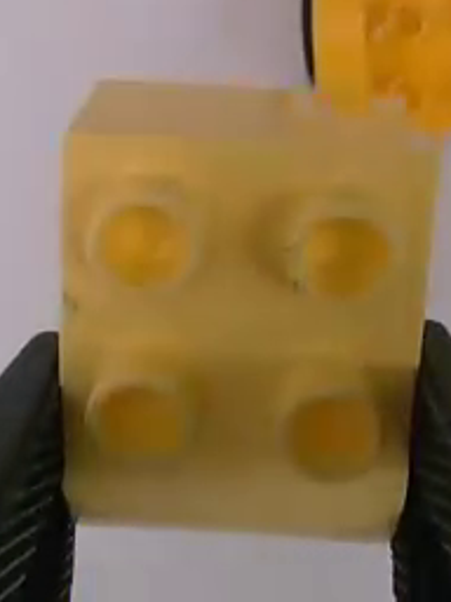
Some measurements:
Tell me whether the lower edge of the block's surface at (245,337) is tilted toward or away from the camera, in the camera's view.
away
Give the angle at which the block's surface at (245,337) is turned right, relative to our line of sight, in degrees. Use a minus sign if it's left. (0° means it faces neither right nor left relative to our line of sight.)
-1
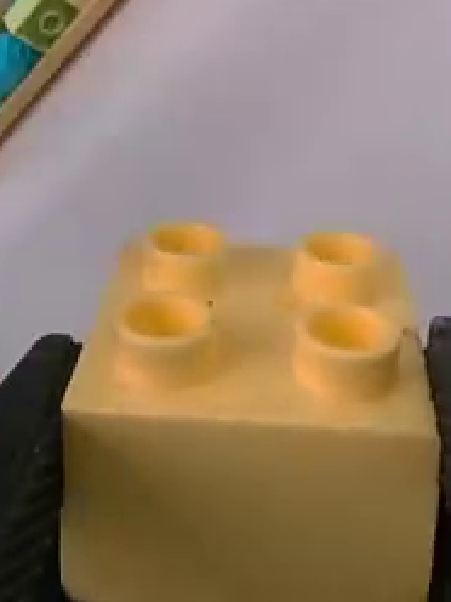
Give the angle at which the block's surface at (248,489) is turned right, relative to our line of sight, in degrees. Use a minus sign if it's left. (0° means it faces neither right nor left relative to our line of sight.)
-4
